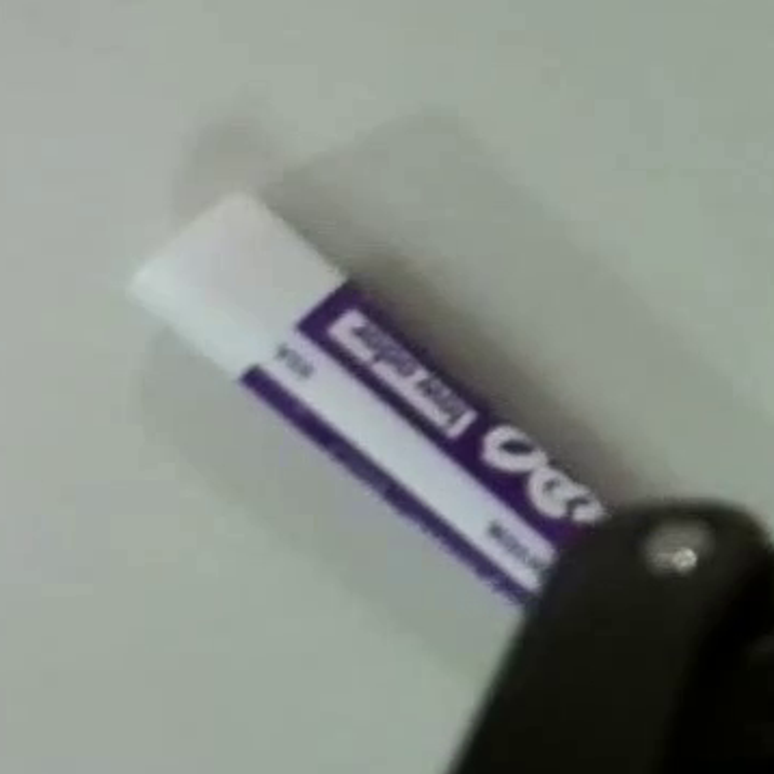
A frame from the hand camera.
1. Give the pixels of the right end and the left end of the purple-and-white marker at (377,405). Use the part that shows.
(559,566) and (181,233)
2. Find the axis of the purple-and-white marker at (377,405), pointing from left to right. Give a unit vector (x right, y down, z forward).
x=0.71, y=0.71, z=-0.01
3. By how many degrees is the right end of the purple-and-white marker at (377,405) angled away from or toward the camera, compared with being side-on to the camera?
0 degrees
